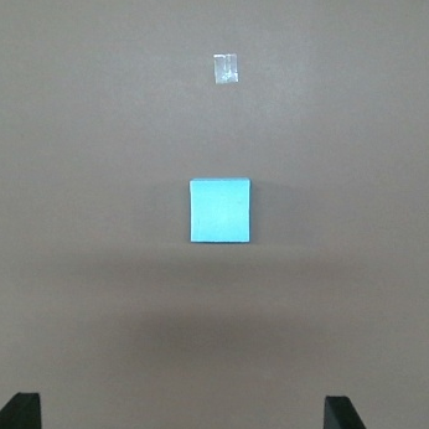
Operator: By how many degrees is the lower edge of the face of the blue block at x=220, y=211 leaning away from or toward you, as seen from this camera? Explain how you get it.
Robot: Normal (right, down, forward): (-0.05, 0.14, -0.99)
Result: away from me by 8 degrees
